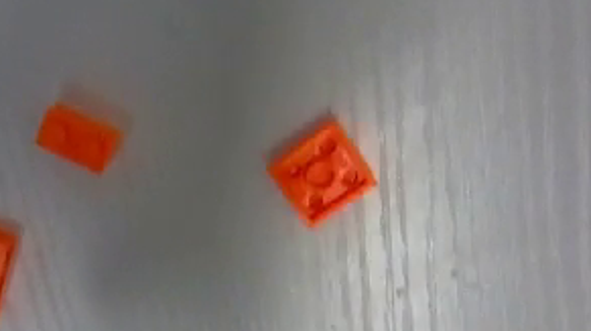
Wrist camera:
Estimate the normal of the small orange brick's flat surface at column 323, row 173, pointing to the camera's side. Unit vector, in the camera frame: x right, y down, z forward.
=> x=-0.01, y=0.22, z=-0.98
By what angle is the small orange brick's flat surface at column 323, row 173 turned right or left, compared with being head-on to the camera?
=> 1 degree right
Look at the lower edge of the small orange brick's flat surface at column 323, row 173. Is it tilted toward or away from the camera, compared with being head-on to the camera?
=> Away from the camera
